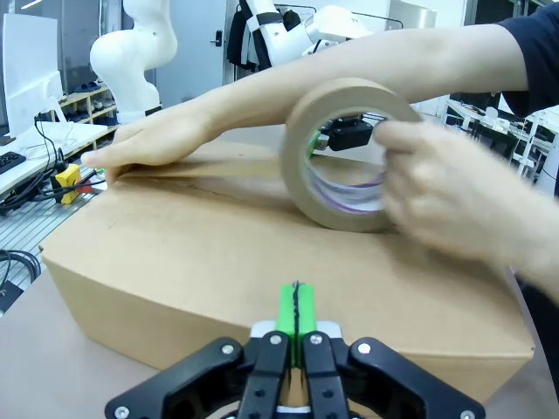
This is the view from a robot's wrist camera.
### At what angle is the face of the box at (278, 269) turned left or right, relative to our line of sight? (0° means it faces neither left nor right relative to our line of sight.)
right by 6°

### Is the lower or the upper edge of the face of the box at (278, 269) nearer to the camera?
the lower edge

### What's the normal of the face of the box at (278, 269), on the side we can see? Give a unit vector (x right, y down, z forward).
[0.07, -0.83, -0.55]

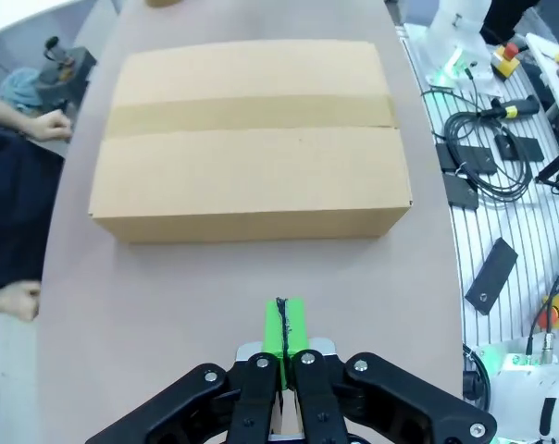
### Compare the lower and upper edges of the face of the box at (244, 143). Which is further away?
the upper edge

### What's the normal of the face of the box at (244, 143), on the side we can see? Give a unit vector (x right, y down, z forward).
[0.02, -0.32, -0.95]

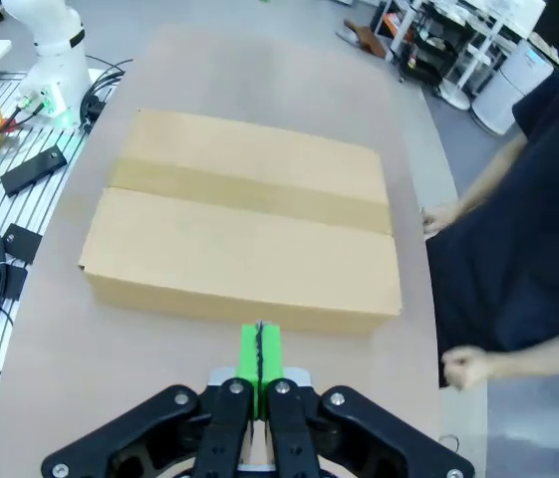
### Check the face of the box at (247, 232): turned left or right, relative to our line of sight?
right

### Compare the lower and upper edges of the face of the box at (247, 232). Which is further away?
the upper edge

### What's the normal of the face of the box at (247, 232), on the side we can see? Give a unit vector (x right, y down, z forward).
[0.25, -0.48, -0.84]

